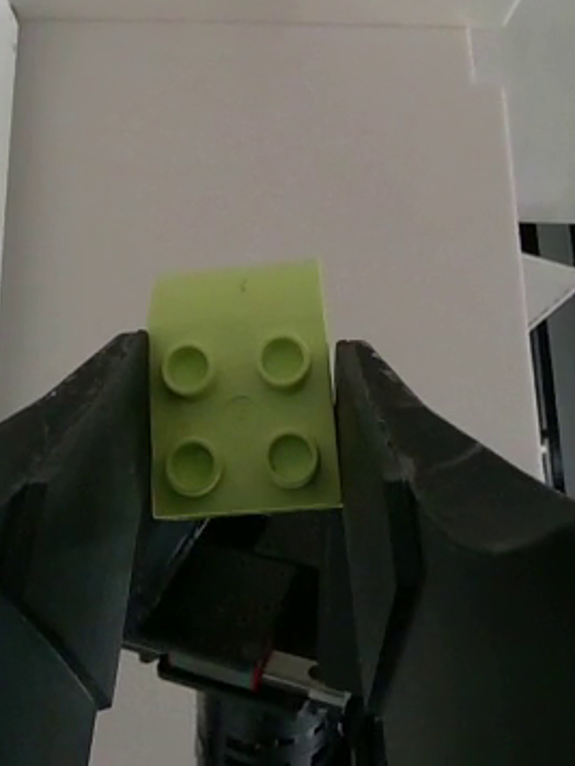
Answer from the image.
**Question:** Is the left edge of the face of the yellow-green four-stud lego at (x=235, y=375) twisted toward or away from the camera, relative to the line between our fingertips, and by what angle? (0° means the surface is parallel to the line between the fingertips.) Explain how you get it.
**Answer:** Normal (right, down, forward): (-0.06, -0.21, -0.98)
Line between the fingertips: (1.00, -0.01, -0.01)
Result: 3° away from the camera

